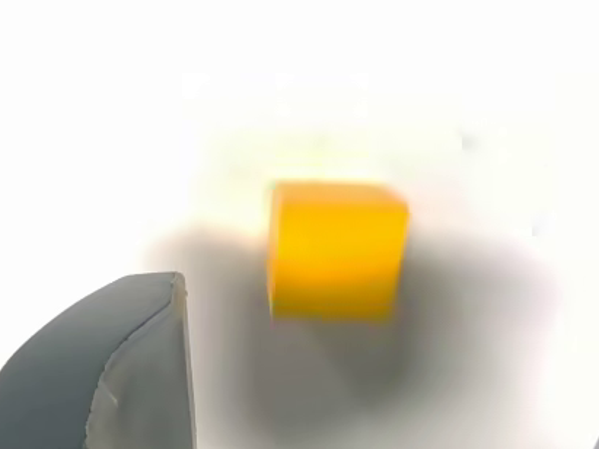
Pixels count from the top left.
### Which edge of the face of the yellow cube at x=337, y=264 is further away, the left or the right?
Right

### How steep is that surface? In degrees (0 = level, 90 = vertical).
1 degree

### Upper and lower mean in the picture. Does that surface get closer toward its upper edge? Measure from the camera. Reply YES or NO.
YES

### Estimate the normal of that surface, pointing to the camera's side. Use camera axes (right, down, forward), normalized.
(0.11, 0.23, -0.97)

